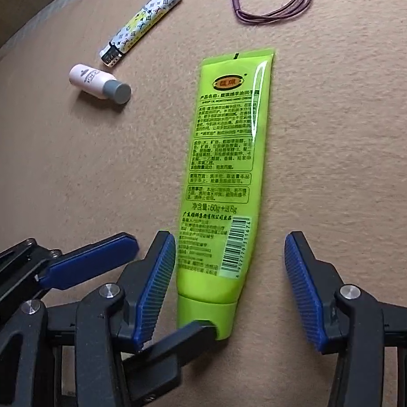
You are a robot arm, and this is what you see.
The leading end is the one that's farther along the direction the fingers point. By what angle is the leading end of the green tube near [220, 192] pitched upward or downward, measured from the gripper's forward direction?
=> upward by 60 degrees
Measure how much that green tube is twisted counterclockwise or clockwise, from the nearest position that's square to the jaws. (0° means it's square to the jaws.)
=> clockwise by 6 degrees
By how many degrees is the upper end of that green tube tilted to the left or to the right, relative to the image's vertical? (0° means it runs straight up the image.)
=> to the right by 6 degrees
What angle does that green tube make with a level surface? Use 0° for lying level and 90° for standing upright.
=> 5 degrees
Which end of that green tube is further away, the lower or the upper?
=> the upper end
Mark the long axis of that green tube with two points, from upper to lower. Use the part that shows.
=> [236, 45] and [204, 338]
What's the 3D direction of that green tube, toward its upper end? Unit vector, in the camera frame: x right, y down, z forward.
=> [0.12, -0.99, 0.12]
